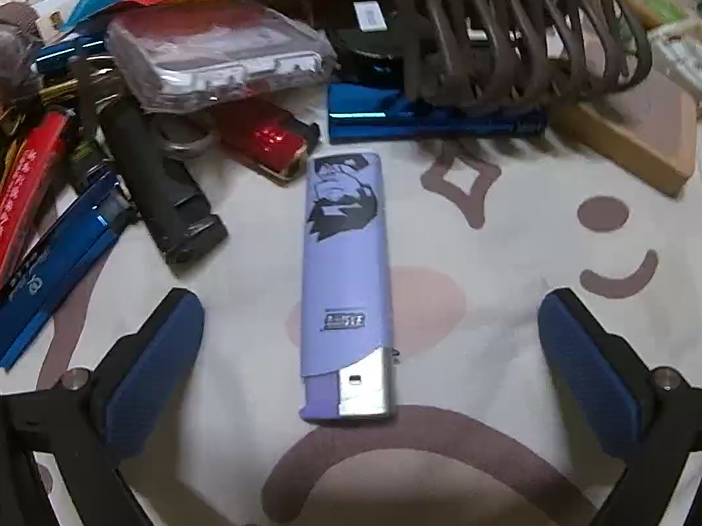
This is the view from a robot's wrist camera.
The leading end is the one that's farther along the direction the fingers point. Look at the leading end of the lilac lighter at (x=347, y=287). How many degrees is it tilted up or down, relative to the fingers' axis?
42° up
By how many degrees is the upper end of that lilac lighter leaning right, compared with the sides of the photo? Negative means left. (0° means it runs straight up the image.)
-1
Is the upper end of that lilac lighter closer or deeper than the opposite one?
deeper
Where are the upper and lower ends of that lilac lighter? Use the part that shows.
(x=347, y=151) and (x=350, y=423)
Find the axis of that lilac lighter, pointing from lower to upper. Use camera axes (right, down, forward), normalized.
x=-0.01, y=-0.94, z=0.35
